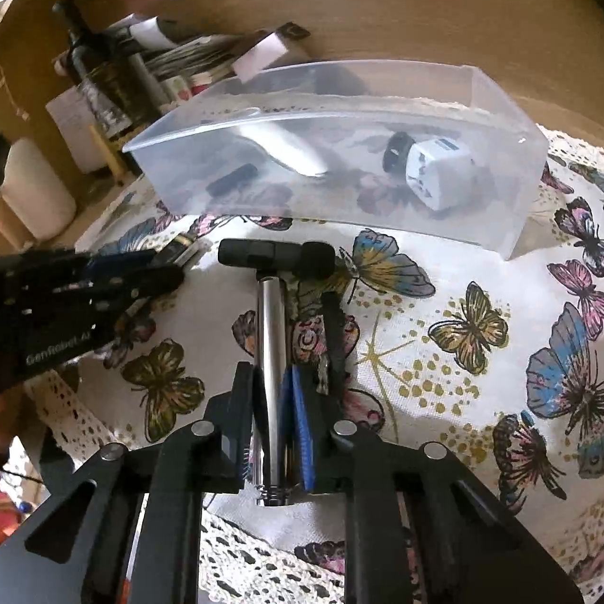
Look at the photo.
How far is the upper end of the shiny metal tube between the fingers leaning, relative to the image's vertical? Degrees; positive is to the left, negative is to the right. 0
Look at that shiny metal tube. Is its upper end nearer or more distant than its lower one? more distant
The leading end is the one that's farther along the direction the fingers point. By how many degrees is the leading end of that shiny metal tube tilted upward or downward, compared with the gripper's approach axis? 41° up
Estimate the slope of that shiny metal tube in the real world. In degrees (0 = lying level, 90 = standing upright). 1°
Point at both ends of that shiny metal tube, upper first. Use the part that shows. column 271, row 276 and column 269, row 505
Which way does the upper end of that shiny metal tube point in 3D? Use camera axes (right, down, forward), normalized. [-0.05, -0.83, 0.56]
